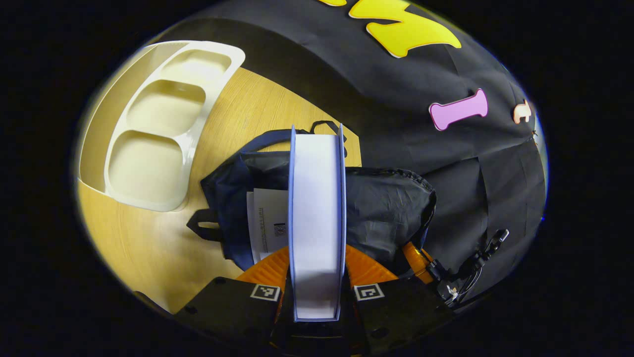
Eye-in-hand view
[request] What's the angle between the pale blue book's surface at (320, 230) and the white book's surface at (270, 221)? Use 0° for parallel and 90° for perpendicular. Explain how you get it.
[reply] Normal (right, down, forward): (0.05, -0.23, -0.97)
Other normal: (0.67, -0.17, -0.72)
Result: 39°.
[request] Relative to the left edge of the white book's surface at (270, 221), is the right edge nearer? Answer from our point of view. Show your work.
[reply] Normal (right, down, forward): (0.67, -0.17, -0.72)
Result: No.
